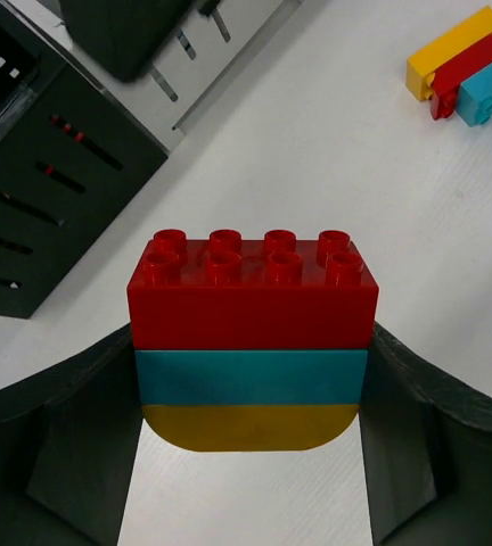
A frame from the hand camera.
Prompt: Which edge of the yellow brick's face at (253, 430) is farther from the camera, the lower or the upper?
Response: lower

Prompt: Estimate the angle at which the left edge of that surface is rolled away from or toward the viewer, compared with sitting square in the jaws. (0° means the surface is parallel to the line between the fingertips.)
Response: 3° toward

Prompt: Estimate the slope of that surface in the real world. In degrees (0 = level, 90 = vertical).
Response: 42°

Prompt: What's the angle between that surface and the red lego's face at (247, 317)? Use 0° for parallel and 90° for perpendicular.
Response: 0°

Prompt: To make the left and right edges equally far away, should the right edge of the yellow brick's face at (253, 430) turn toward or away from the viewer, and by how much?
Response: turn it 2° toward the viewer

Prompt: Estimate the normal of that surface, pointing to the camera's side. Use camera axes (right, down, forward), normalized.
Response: (0.00, 0.44, -0.90)

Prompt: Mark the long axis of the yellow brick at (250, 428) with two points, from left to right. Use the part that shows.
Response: (141, 430) and (358, 426)

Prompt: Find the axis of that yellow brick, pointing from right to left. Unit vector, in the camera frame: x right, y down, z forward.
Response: (-1.00, 0.00, 0.00)

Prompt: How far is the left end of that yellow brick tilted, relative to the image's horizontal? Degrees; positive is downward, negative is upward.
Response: 1

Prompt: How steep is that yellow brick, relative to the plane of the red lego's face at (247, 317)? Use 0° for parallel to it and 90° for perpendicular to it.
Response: 0°

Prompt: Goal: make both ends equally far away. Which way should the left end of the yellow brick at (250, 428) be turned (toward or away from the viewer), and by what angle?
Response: 0°

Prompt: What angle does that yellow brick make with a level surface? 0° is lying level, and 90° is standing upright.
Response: 18°

